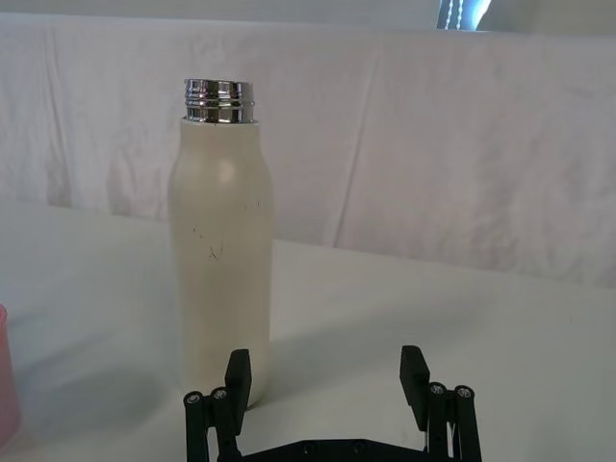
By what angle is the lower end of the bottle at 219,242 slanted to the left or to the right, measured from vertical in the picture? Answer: Right by 1 degree
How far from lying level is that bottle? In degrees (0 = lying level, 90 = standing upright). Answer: 85 degrees
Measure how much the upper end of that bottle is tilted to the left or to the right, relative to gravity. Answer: 0 degrees
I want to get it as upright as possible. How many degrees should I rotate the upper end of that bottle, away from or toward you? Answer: Turn it toward me by 5 degrees
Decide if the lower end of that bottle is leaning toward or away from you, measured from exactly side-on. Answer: Away
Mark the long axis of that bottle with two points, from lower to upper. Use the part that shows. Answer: 224,406 and 216,80
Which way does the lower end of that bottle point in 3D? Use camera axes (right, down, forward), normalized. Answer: x=-0.04, y=0.96, z=0.26
